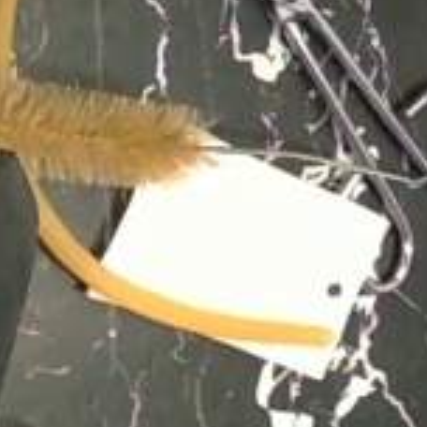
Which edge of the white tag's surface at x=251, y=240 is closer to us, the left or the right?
The left edge
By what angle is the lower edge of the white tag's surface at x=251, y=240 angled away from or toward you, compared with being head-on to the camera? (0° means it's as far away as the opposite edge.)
14° away from me
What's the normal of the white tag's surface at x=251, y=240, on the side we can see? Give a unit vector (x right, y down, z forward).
x=0.54, y=0.18, z=-0.83
